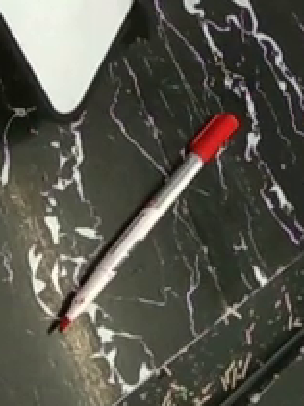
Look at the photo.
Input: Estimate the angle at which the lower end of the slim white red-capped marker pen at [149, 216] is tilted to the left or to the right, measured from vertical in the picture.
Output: to the left by 39°
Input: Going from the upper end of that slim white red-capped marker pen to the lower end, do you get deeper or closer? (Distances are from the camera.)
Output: closer
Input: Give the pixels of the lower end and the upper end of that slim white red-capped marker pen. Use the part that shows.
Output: [58, 328] and [232, 115]
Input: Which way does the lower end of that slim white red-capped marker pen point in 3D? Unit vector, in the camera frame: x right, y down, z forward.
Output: (-0.55, 0.64, -0.53)
